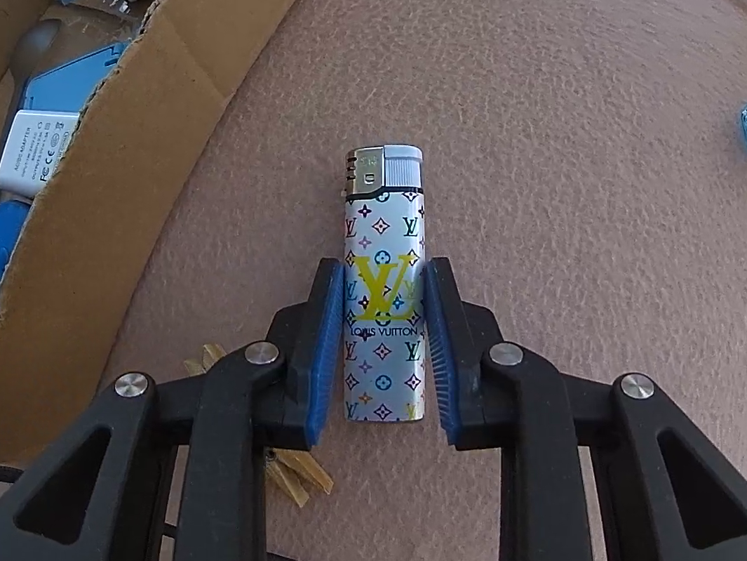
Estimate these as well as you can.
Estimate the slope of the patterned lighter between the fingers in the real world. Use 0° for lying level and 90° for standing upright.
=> 4°
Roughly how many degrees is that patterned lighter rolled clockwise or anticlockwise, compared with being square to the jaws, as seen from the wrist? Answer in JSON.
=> {"direction": "anticlockwise", "degrees": 1}
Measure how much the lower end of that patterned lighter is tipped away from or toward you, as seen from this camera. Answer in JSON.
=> {"direction": "none", "degrees": 0}
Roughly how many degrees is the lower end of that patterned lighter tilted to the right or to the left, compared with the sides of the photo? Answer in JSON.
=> {"direction": "right", "degrees": 1}
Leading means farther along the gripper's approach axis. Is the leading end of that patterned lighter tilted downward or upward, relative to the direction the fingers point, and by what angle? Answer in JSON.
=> {"direction": "up", "degrees": 59}
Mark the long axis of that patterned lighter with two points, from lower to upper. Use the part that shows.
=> (386,421) and (381,145)
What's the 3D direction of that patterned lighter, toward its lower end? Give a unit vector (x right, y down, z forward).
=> (0.01, 1.00, -0.01)
